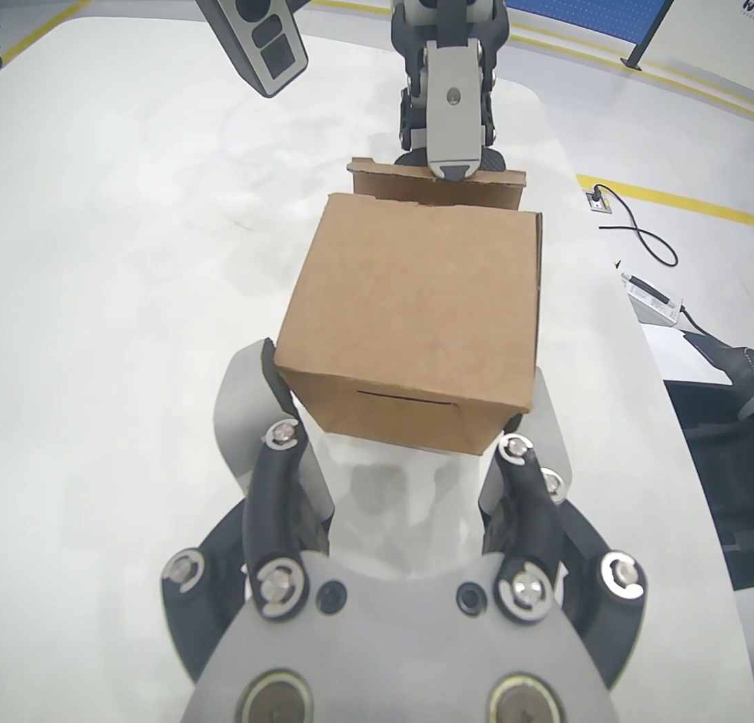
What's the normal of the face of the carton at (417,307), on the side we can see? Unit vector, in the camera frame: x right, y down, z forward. (-0.12, -0.38, -0.92)
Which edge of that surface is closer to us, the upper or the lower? The lower edge
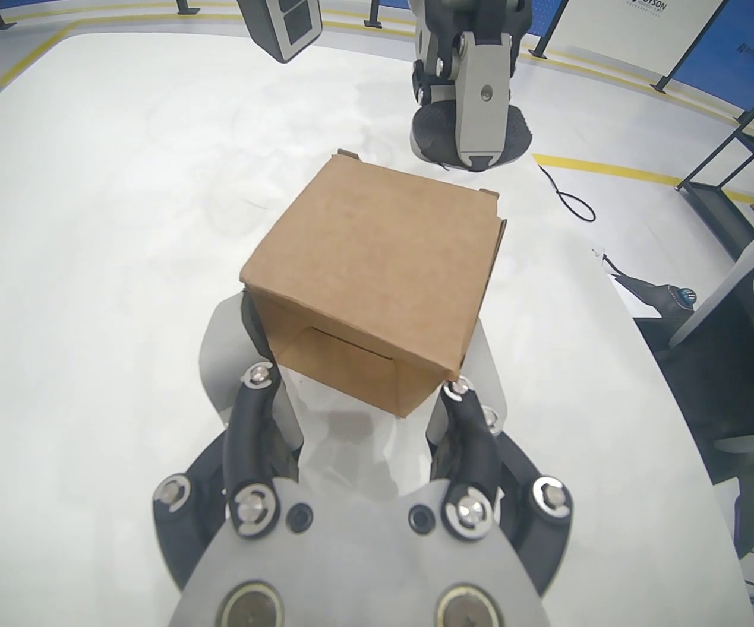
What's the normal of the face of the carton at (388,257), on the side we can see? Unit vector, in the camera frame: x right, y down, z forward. (0.10, -0.47, -0.88)
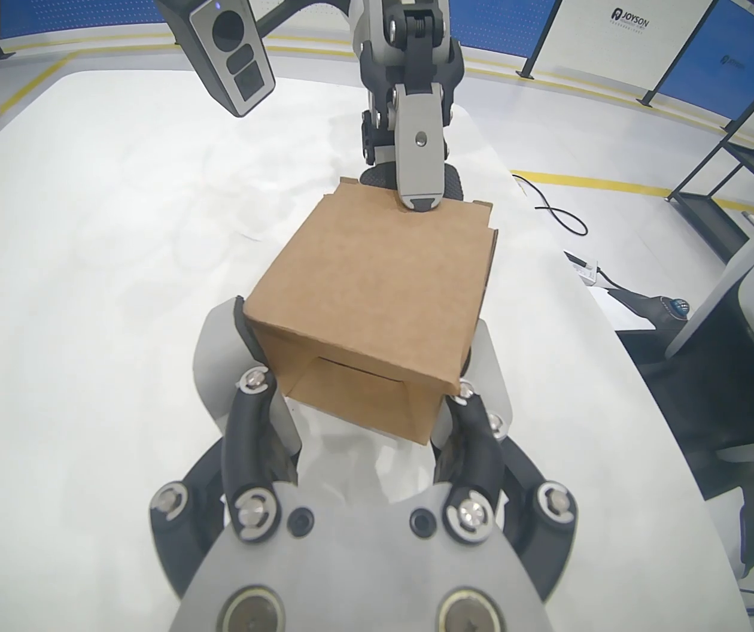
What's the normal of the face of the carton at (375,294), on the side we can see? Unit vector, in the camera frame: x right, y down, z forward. (0.02, -0.59, -0.80)
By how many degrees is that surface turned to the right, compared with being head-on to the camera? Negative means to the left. 1
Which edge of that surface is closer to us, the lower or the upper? The lower edge
